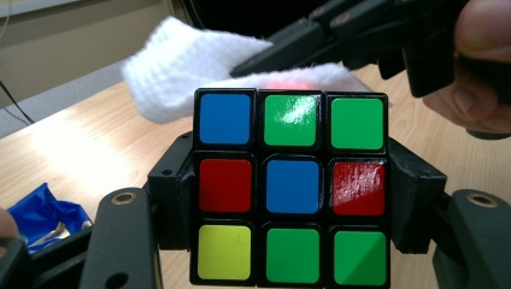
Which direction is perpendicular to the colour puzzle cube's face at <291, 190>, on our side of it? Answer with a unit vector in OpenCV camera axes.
x=-0.06, y=-0.08, z=-1.00
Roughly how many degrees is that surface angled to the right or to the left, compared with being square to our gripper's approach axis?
Left by 4 degrees.
